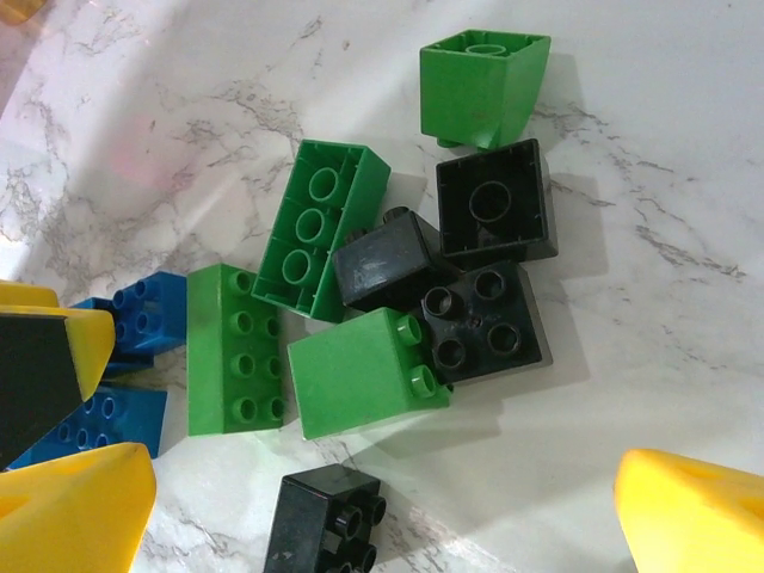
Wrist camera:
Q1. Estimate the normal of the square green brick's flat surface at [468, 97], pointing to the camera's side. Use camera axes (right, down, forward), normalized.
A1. [-0.60, 0.55, -0.58]

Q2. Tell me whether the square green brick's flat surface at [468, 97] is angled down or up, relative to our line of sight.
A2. Down

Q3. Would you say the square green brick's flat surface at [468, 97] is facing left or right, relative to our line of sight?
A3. Left

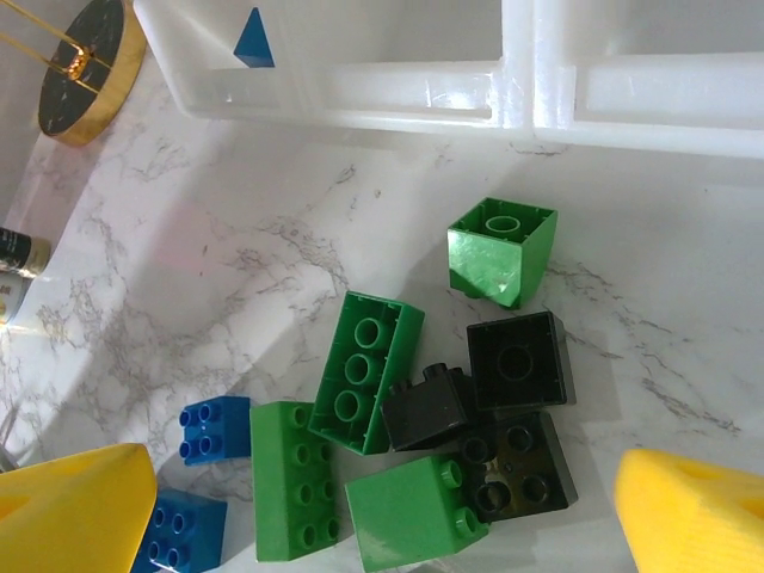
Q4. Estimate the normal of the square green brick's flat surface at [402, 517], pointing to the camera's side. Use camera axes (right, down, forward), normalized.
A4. [-0.52, -0.22, -0.83]

